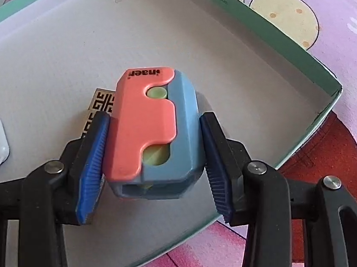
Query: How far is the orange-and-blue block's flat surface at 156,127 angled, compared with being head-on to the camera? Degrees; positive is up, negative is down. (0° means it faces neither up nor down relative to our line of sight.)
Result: 25
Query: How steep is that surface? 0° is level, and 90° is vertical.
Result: 7°
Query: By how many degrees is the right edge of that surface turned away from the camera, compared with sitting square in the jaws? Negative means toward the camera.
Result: -4
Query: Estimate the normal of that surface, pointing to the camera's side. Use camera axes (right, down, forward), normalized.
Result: x=0.02, y=-0.40, z=-0.92
